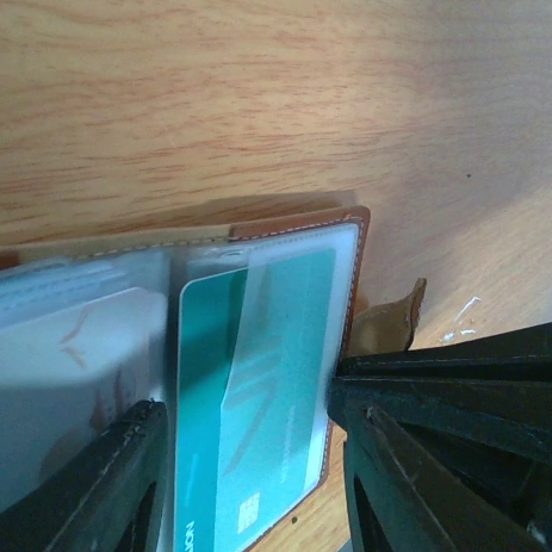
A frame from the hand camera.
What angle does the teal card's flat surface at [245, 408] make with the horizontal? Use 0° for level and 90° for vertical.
1°
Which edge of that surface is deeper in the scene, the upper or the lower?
Lower
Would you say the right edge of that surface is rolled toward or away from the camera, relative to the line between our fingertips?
Away
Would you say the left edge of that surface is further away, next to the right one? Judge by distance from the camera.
Nope
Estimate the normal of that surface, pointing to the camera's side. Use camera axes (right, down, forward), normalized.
[0.73, 0.25, -0.64]
